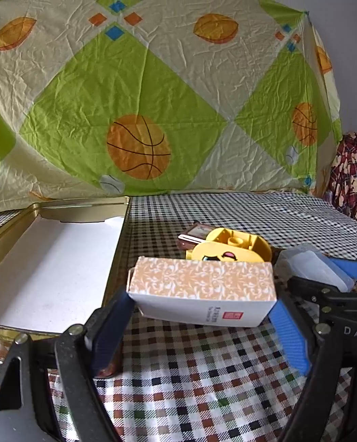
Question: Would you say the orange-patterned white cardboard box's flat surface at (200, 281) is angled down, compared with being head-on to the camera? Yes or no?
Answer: No.

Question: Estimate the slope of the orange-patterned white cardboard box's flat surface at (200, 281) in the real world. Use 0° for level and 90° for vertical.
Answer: 20 degrees.

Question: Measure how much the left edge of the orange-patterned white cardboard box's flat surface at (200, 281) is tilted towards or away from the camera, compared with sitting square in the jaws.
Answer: 0 degrees.

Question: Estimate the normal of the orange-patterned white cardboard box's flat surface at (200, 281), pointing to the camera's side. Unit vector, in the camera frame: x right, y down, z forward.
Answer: [-0.05, -0.75, -0.66]

